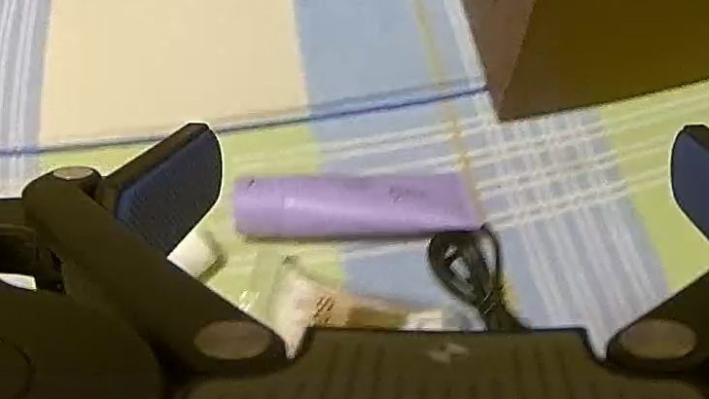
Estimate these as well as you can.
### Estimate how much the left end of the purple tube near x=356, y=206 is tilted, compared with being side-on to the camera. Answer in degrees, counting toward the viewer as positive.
7

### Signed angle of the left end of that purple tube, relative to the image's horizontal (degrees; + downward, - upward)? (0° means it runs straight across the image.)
1

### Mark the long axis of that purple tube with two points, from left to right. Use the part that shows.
x=233, y=206 and x=480, y=202

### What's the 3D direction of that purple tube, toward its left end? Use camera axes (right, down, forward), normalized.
[-0.99, 0.02, -0.12]

